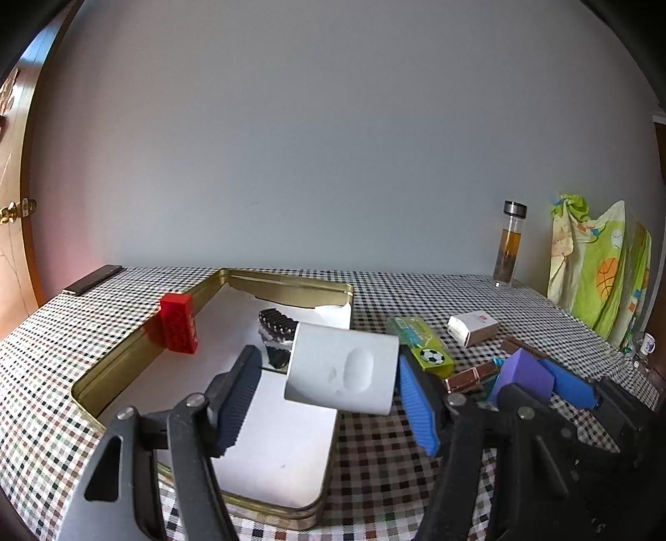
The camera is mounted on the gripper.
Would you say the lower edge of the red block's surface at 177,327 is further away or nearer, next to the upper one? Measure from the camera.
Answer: further away
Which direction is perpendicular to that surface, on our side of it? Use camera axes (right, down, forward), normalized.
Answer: [0.19, 0.35, -0.92]
